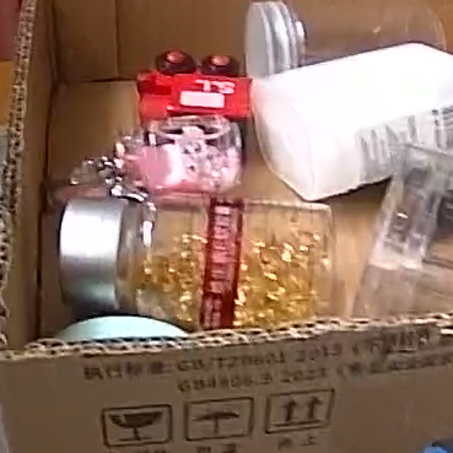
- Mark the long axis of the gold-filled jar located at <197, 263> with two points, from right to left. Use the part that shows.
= <337, 268> and <57, 257>
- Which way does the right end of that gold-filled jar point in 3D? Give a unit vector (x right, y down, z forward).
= (1.00, 0.04, 0.06)
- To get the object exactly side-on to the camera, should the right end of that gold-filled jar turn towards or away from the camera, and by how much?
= turn it 2 degrees towards the camera
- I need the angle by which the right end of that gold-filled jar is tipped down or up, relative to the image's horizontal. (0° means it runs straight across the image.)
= 2 degrees down
